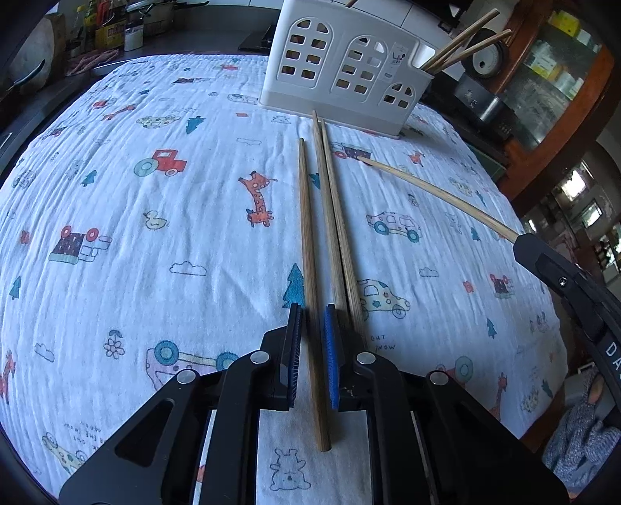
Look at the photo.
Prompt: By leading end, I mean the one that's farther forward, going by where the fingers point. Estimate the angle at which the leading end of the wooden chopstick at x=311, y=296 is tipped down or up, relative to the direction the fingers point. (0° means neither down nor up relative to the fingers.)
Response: 45° up.

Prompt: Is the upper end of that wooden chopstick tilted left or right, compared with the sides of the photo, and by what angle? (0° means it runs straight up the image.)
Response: 4° left.

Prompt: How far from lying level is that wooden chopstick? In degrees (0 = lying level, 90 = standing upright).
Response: 2°.

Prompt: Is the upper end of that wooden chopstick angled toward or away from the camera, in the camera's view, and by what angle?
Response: 31° away.

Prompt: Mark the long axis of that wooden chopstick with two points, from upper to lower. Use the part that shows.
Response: x=301, y=138 and x=322, y=451

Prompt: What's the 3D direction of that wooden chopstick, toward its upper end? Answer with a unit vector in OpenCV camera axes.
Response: [-0.06, -0.87, 0.49]

